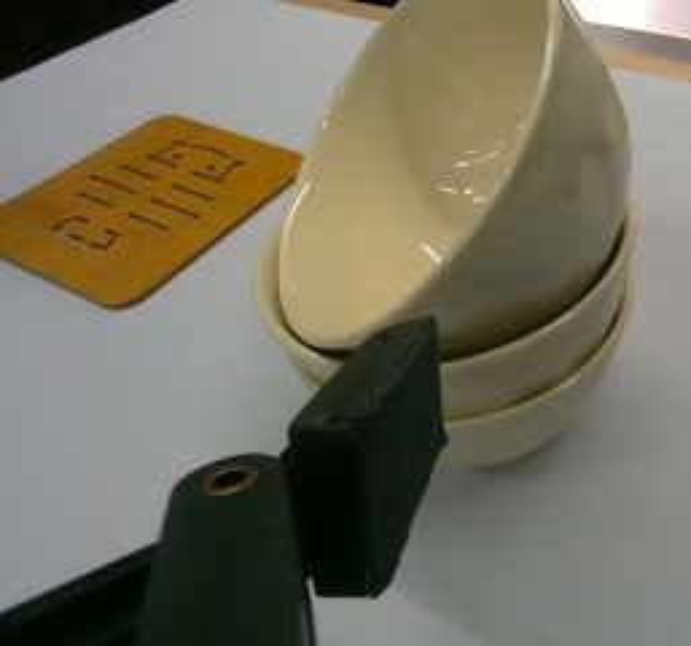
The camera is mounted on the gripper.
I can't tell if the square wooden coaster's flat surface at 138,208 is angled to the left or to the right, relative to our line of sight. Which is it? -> to the left
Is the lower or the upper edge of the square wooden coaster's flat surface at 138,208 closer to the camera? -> the lower edge
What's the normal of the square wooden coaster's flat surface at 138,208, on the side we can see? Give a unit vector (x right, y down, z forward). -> x=-0.30, y=-0.66, z=-0.69
